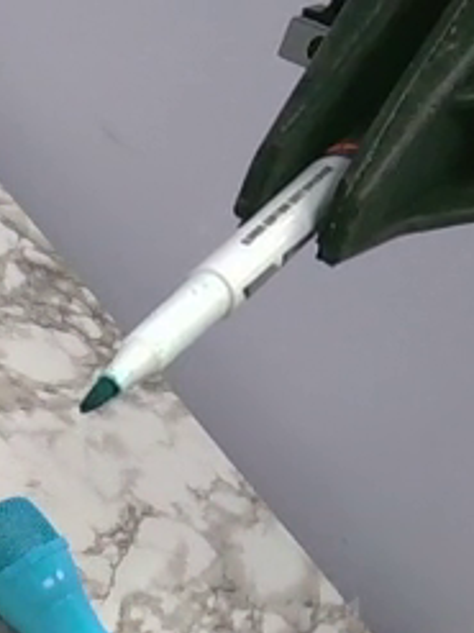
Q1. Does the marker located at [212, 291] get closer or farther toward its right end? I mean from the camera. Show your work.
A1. Ends: right [357, 153]; left [84, 412]
Axis, left to right (right, down, forward): x=0.51, y=-0.50, z=0.70
Result: Farther

